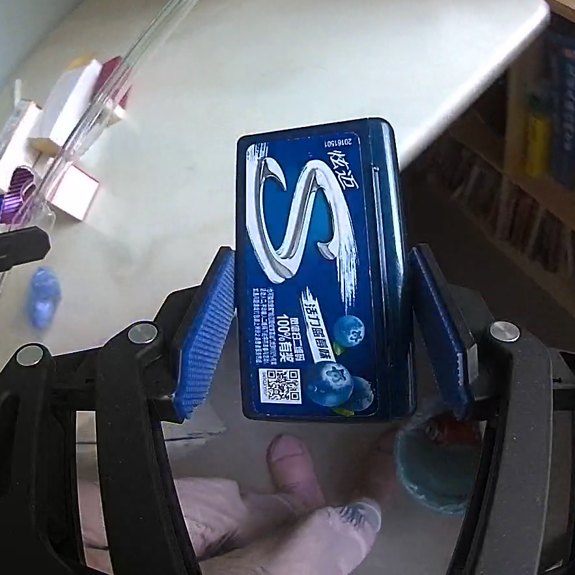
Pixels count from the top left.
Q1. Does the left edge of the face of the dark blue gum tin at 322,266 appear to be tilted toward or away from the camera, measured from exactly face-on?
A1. away from the camera

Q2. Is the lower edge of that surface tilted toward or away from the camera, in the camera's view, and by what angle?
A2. toward the camera by 6 degrees

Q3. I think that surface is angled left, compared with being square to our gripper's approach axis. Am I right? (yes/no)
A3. yes

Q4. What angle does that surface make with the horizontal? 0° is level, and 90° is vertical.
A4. 13 degrees

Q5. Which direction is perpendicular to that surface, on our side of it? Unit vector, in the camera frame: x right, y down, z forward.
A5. [-0.25, -0.05, -0.97]

